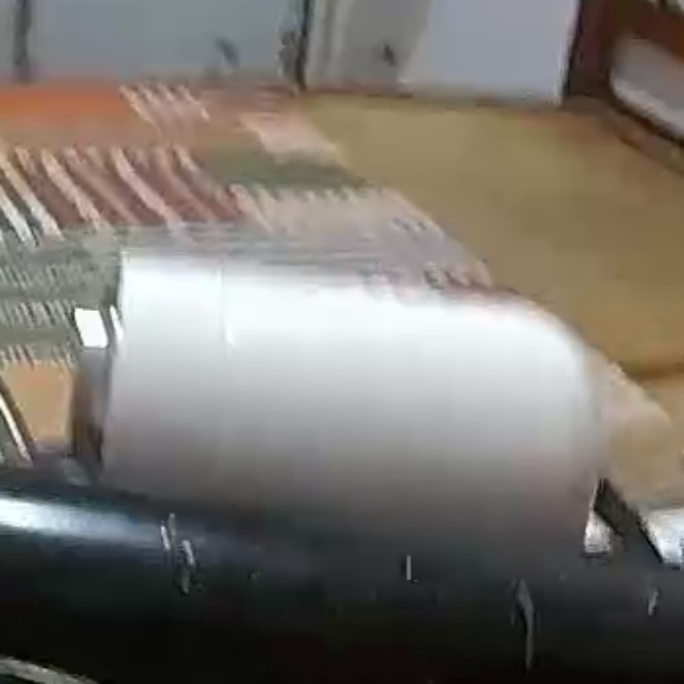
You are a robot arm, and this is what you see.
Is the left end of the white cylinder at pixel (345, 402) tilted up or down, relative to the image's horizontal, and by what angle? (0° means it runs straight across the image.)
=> up by 8°
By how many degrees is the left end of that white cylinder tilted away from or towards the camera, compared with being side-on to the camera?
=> towards by 10°
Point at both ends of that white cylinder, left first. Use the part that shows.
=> (81, 365) and (605, 443)
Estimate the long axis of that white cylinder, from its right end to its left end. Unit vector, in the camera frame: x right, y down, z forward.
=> [-0.98, -0.14, -0.16]
